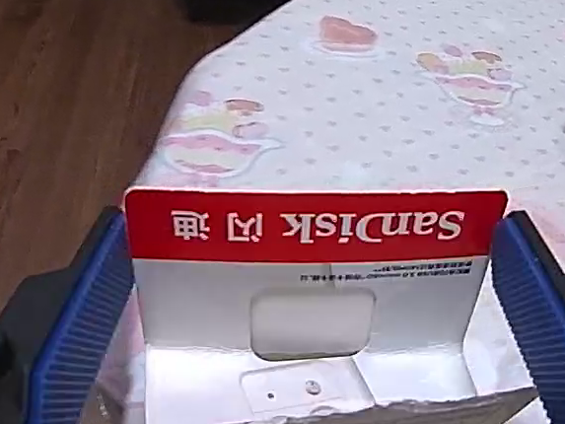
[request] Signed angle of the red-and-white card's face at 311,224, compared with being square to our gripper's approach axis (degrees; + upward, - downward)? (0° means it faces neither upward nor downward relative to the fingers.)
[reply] -5
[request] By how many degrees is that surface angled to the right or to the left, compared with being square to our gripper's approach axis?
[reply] To the right by 4°.
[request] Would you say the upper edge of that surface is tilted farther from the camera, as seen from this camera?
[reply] No.
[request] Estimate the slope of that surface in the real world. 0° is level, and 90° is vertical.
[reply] 72°.
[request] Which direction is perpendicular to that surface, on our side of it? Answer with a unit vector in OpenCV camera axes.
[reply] [0.03, 0.56, -0.83]
